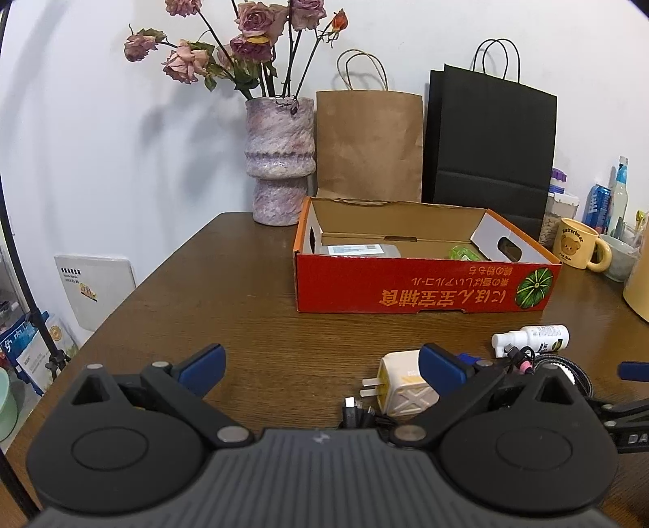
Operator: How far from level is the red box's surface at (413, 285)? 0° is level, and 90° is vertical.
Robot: 87 deg
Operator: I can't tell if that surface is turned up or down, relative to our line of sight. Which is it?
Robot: down
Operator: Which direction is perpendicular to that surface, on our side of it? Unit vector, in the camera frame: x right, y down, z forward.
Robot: x=0.00, y=0.50, z=-0.87
